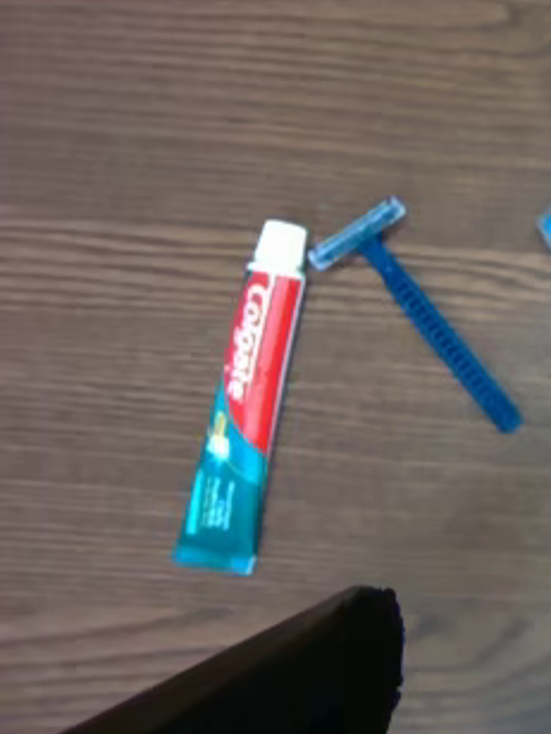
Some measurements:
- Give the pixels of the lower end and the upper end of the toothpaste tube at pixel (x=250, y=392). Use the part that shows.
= (x=212, y=572) and (x=287, y=223)
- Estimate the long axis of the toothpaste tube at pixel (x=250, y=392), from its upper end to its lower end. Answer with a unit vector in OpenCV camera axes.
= x=-0.18, y=0.98, z=0.02
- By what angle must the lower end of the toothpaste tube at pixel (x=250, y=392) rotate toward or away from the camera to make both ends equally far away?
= Turn it toward the camera by 3 degrees.
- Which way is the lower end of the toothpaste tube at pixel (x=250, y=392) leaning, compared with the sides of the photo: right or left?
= Left.
